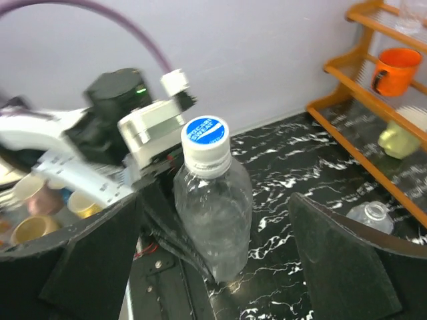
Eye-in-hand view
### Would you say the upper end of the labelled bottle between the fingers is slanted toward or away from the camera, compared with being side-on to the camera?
toward

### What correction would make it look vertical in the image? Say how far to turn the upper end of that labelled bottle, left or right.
turn it right by 10°

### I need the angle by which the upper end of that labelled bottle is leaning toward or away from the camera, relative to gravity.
away by 8°

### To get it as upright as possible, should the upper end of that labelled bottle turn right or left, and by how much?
turn it left by 3°

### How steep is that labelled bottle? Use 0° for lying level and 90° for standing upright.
81°

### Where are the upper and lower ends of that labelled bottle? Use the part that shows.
(199, 117) and (229, 280)

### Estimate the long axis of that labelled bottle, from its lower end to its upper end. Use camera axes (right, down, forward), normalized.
[-0.12, -0.75, -0.65]

